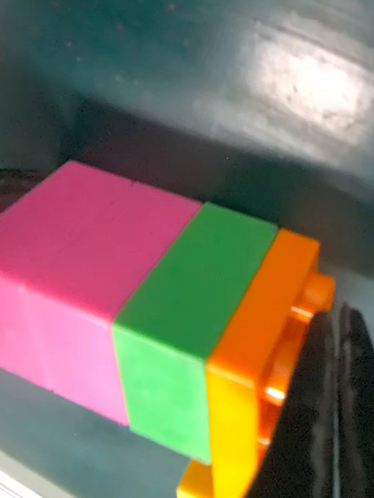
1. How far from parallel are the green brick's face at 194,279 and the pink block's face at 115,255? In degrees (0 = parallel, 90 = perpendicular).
2 degrees
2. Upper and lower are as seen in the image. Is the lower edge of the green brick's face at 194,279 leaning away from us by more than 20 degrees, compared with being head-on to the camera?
nope
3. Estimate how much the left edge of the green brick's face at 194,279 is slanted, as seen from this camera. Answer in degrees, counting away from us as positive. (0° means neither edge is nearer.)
6
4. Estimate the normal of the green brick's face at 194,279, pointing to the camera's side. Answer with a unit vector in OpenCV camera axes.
(-0.09, -0.63, -0.77)
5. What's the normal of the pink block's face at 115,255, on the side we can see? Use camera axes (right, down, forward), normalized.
(-0.06, -0.65, -0.76)
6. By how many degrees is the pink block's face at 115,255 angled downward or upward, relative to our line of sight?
upward by 41 degrees
